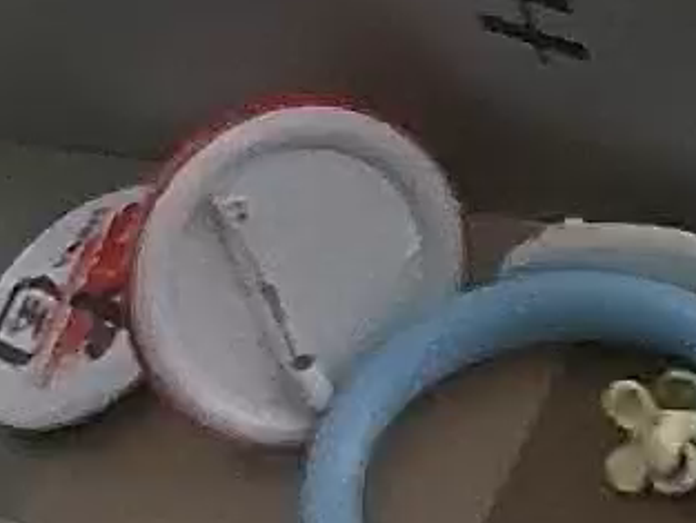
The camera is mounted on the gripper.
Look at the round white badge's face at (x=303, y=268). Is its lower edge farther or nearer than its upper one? farther
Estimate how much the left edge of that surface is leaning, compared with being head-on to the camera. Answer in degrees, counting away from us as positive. -7
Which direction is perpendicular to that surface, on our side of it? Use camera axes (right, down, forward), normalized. (0.15, 0.15, -0.98)
